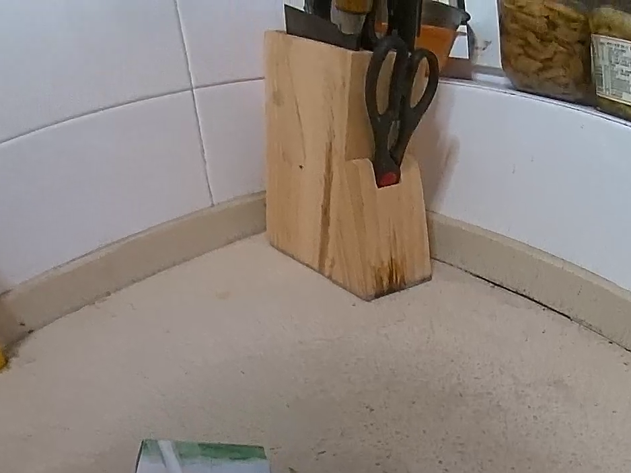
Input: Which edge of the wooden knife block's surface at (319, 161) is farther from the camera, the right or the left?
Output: Left
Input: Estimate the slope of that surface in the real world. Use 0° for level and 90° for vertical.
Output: 90°
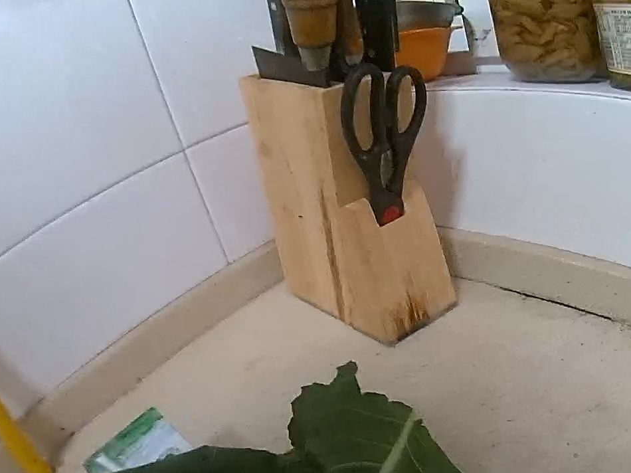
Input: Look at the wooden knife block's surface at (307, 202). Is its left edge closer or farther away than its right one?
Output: Farther away
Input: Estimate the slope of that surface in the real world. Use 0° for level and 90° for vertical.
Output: 90°
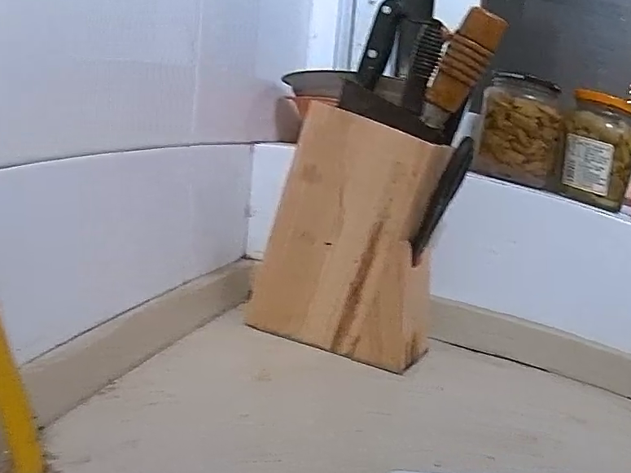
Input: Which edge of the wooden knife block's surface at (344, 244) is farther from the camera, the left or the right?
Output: Left
